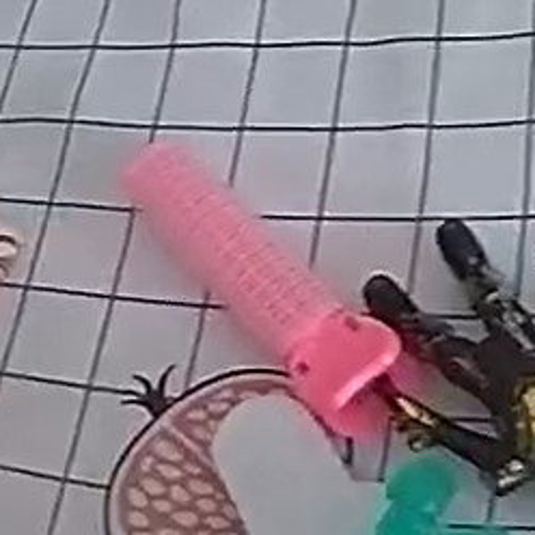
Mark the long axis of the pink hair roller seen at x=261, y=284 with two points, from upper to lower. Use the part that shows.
x=135, y=152 and x=390, y=410
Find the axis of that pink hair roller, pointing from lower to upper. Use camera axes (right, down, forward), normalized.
x=-0.57, y=-0.60, z=0.56
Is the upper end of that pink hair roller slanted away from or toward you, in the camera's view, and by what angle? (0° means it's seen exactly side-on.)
34 degrees away
